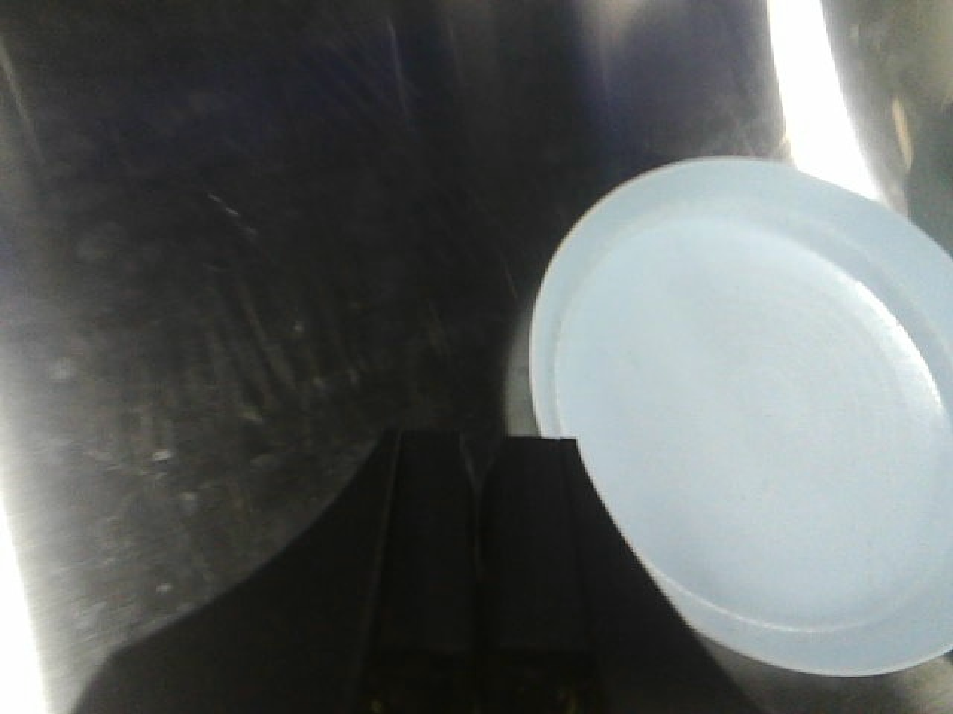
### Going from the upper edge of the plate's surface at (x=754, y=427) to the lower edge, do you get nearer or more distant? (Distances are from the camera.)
Nearer.

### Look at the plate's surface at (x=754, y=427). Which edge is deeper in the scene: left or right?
Right.

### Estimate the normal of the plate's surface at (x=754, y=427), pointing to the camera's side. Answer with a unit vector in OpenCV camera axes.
x=0.17, y=-0.41, z=-0.90

